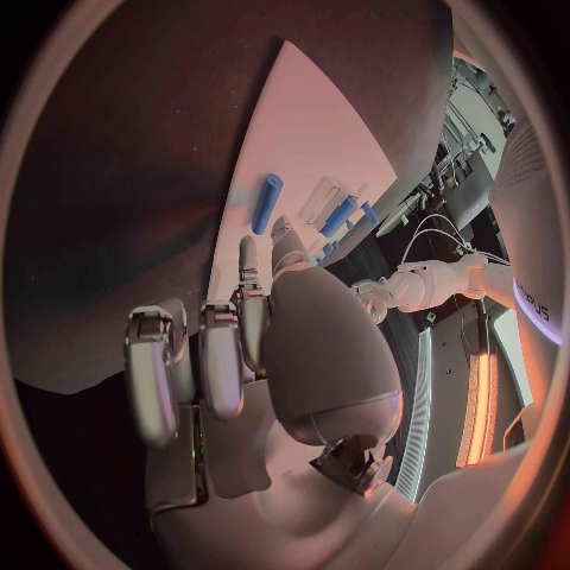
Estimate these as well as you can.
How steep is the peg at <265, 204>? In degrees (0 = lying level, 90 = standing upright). 1°
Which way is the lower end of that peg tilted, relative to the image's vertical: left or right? left
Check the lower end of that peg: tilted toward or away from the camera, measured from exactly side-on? away
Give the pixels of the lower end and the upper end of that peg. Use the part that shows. <255, 233> and <277, 176>
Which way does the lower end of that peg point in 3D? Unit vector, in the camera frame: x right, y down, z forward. (-0.43, 0.43, 0.80)
